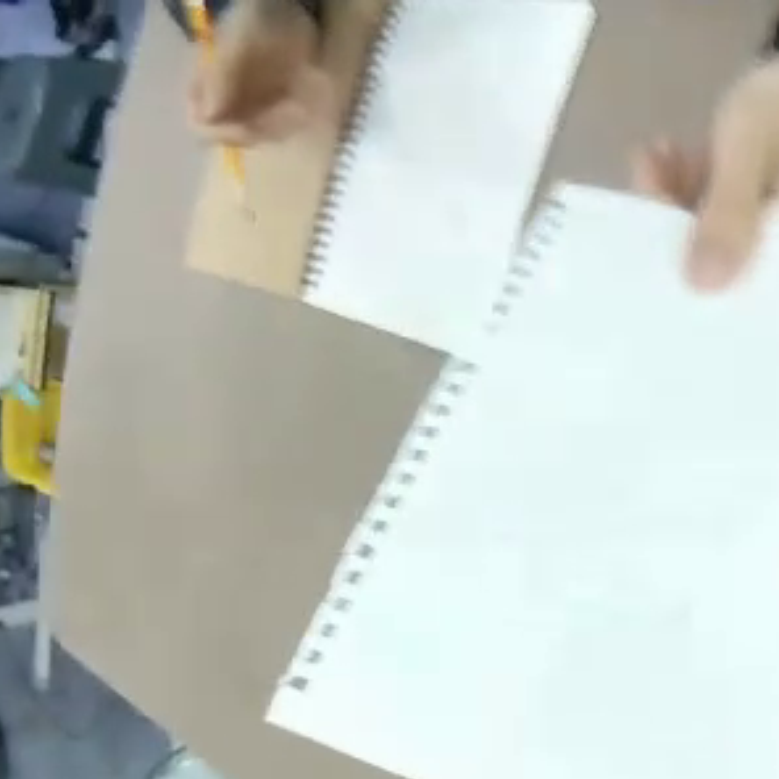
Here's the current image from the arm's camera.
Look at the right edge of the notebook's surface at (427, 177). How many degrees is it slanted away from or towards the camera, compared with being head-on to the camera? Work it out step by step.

Normal (right, down, forward): [-0.65, -0.01, -0.76]
Result: 39 degrees towards the camera

